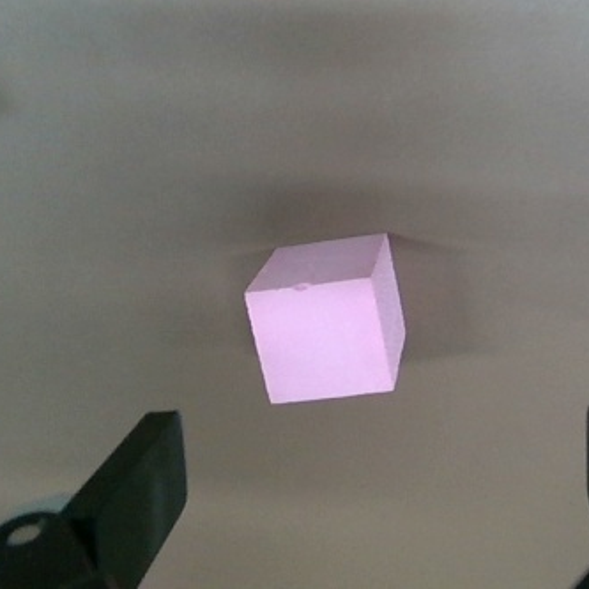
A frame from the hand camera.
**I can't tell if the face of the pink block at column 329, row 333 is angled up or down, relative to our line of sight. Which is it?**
Down.

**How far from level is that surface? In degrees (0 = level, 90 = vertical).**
4°.

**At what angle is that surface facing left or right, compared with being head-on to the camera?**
Left by 19°.

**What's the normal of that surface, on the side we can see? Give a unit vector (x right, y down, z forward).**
(-0.32, 0.44, -0.84)

